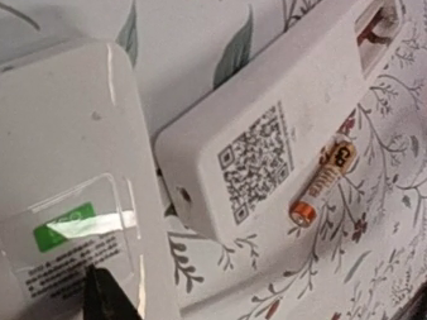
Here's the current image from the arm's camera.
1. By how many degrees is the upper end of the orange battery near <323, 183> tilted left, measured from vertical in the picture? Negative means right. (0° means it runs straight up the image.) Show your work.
Ends: upper <351, 143>; lower <294, 221>
Result: -36
